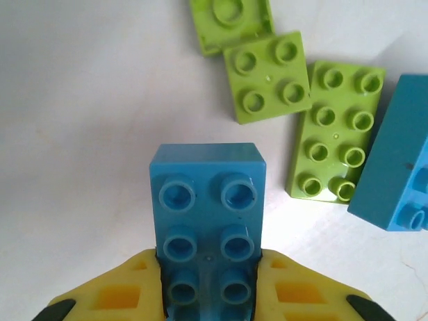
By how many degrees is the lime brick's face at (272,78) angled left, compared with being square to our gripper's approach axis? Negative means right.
3
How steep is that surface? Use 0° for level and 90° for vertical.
4°
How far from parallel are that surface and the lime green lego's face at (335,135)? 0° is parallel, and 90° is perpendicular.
3°
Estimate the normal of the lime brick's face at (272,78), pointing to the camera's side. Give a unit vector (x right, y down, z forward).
(-0.03, 0.12, -0.99)
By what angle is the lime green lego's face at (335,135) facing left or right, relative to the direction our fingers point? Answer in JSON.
{"direction": "left", "degrees": 2}
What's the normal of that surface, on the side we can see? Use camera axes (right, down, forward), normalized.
(-0.03, 0.17, -0.98)
